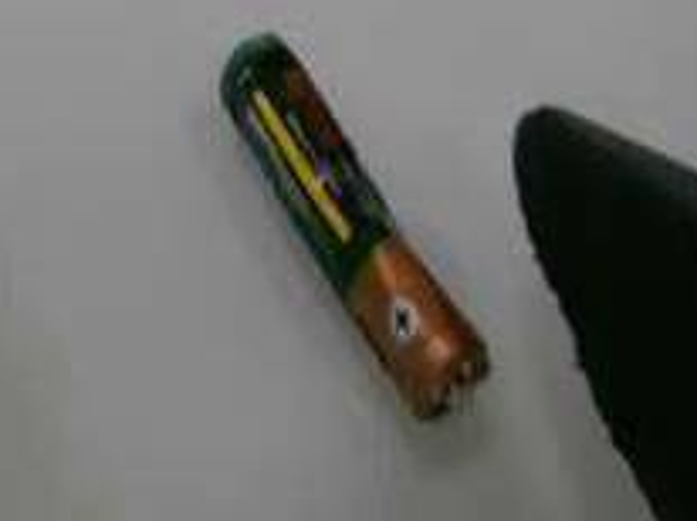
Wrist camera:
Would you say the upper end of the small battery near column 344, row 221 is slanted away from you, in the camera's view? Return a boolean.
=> True
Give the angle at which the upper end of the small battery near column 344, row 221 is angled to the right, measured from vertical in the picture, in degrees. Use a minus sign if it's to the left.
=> -31
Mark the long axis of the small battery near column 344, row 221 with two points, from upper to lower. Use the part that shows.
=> column 240, row 48 and column 454, row 404
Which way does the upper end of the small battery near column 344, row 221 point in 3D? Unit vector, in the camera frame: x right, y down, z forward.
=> (-0.56, -0.73, 0.39)
